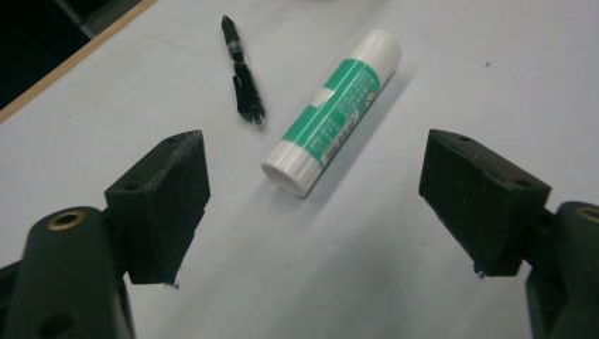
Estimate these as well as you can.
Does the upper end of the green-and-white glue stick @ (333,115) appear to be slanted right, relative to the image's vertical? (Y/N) Y
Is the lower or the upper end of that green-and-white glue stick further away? Upper.
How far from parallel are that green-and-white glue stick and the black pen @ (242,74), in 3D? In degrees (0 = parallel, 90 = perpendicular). 53°.
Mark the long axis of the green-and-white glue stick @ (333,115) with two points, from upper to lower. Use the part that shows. (393,37) and (279,185)
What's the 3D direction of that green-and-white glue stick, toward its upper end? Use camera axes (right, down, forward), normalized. (0.58, -0.76, 0.29)
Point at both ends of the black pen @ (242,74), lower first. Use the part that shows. (255,128) and (227,15)
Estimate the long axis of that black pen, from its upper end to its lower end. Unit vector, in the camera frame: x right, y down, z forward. (0.26, 0.76, -0.59)
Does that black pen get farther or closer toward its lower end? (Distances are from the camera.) Closer.
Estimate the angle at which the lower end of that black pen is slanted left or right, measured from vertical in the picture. 14° right.
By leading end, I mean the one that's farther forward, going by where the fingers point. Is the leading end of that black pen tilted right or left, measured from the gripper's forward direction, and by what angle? 18° left.
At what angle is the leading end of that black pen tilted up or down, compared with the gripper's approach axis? 35° up.
